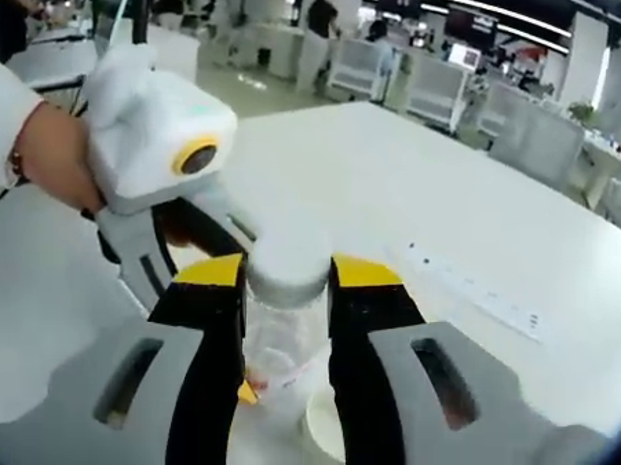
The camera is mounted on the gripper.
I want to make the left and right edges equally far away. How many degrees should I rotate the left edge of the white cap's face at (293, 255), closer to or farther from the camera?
Turn it farther from the camera by 7 degrees
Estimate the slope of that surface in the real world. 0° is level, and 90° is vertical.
7 degrees
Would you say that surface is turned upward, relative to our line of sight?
Yes
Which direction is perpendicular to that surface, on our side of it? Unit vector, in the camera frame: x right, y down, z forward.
[0.13, -0.66, -0.74]
